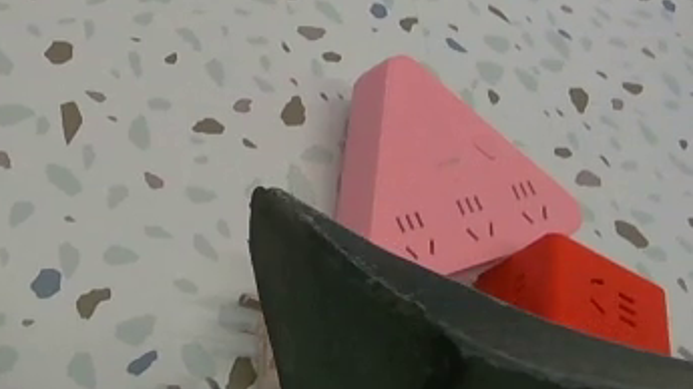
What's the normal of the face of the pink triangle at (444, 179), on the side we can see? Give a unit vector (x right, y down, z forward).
x=0.59, y=-0.31, z=-0.75
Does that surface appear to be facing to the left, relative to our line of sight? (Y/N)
N
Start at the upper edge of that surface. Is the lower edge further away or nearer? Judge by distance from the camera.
nearer
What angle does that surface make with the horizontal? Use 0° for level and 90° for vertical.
11°
